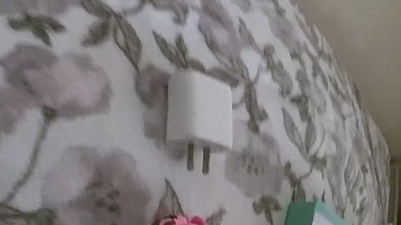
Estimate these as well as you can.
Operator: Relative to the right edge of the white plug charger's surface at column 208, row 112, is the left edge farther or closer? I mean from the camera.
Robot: closer
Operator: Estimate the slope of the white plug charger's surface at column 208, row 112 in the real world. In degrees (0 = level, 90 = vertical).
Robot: 2°
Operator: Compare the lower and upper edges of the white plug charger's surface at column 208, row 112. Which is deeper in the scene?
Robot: upper
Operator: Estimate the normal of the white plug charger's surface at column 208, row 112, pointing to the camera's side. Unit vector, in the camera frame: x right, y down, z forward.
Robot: [0.61, -0.29, -0.74]
